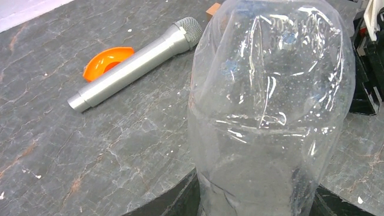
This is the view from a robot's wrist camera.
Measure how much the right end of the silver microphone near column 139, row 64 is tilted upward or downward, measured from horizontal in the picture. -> upward by 33 degrees
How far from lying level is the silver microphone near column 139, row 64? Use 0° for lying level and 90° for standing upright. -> 5 degrees
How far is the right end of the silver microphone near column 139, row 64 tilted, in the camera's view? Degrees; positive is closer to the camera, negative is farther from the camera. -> -1
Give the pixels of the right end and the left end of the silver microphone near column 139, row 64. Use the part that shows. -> column 199, row 25 and column 72, row 107
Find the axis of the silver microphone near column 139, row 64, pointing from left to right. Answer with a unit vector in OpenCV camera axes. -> (0.80, -0.59, 0.08)
